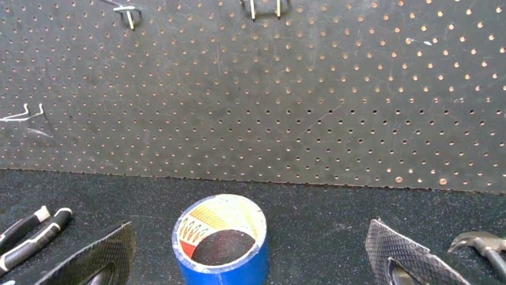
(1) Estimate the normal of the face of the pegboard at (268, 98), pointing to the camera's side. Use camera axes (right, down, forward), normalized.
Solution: [-0.17, 0.34, -0.92]
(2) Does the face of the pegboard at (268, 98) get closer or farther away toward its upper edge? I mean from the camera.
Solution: closer
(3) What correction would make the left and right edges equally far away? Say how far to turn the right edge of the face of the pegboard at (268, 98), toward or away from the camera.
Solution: turn it 7° away from the camera
